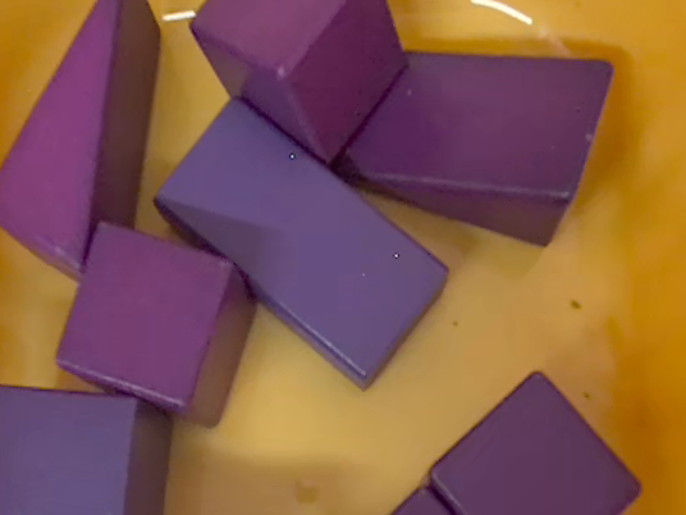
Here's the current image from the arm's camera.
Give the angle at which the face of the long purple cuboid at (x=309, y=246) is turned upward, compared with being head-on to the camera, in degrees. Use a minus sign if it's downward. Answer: 18
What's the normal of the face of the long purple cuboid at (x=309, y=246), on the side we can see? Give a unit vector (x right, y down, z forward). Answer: (-0.03, -0.30, -0.95)
